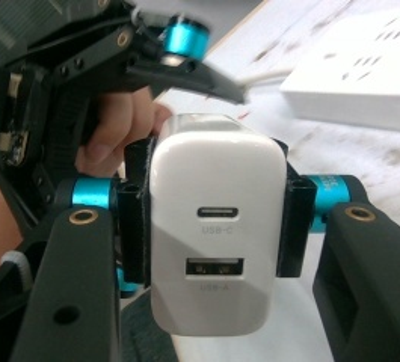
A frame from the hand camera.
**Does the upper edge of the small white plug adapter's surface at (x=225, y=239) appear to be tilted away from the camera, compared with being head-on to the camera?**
no

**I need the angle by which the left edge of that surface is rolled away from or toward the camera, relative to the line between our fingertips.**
away from the camera by 1°

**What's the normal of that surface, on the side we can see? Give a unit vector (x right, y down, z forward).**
x=0.05, y=0.25, z=-0.97

